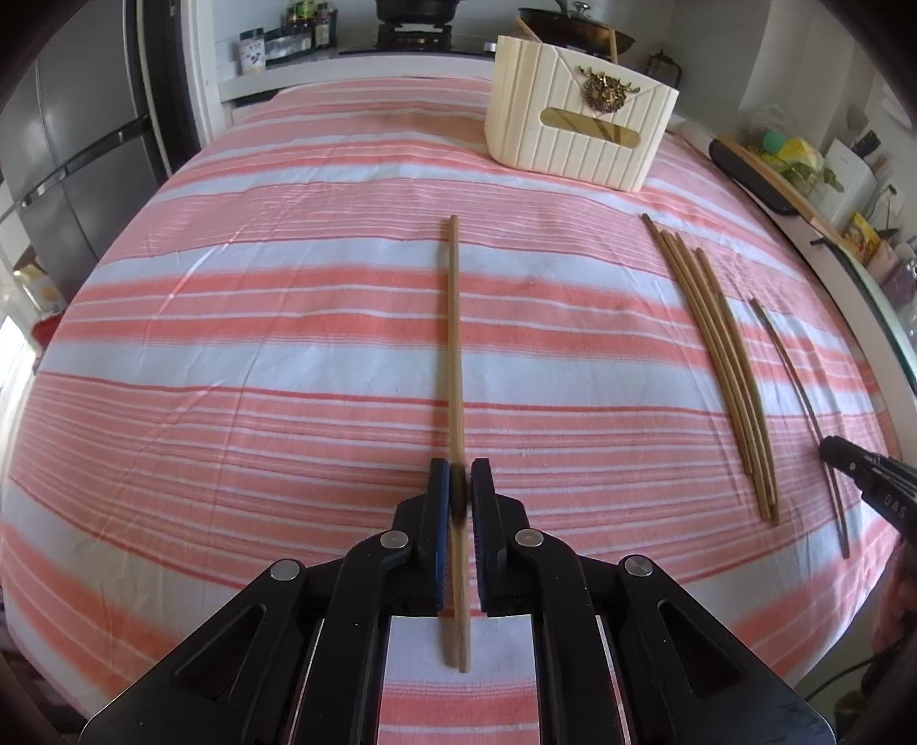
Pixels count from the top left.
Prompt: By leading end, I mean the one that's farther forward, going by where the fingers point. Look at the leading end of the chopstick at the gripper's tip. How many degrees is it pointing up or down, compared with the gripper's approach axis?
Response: Up by 42 degrees.

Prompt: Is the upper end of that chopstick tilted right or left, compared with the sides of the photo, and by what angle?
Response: Left by 1 degree.

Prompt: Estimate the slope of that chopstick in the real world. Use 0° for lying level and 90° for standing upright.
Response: 1 degree.

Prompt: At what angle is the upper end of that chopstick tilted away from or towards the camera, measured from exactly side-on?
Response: Away by 35 degrees.

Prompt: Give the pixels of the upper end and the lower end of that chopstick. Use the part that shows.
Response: (451,215) and (462,672)

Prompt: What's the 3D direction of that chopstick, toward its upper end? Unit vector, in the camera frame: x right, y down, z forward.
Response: x=-0.02, y=-0.83, z=0.56

